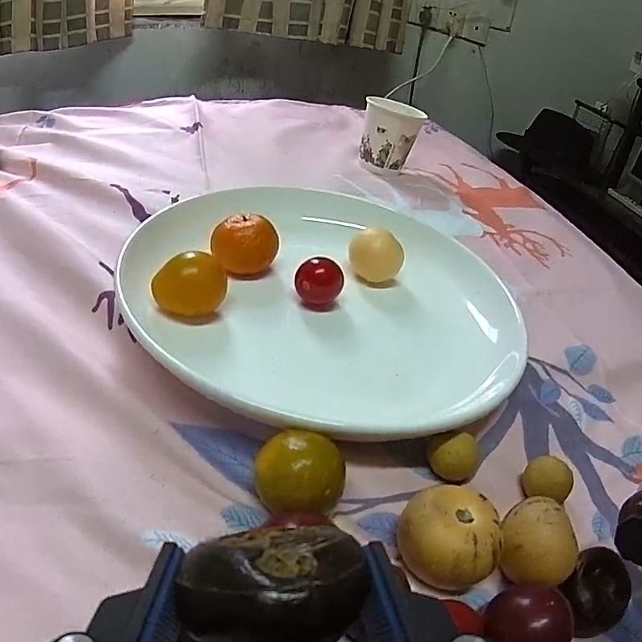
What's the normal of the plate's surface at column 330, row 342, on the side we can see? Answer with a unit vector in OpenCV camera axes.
[0.18, -0.78, -0.60]
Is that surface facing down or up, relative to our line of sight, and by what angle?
up by 50 degrees
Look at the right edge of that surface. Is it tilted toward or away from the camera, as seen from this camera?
away from the camera
